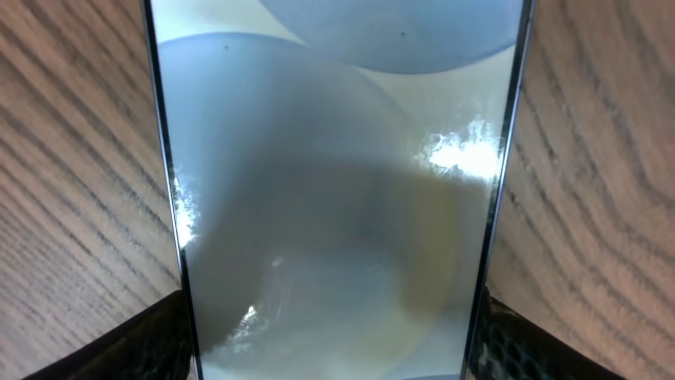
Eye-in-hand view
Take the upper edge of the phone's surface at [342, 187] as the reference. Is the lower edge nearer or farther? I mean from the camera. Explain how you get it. Normal (right, down, forward): (0.00, 0.31, -0.95)
Result: farther
